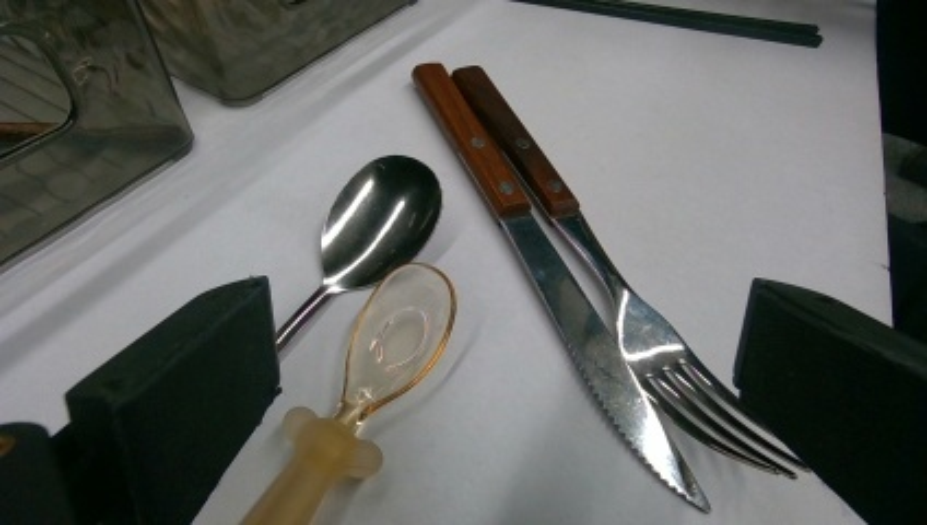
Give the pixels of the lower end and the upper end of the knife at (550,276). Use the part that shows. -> (695,516) and (421,63)
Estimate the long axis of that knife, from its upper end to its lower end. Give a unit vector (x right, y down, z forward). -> [0.39, 0.78, -0.49]
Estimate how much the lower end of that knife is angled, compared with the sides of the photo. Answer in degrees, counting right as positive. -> 31
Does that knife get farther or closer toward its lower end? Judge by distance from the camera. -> Closer
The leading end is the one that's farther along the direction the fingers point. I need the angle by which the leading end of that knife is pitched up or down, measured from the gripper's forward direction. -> Up by 40 degrees
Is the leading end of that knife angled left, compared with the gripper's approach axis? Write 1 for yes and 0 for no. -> 1
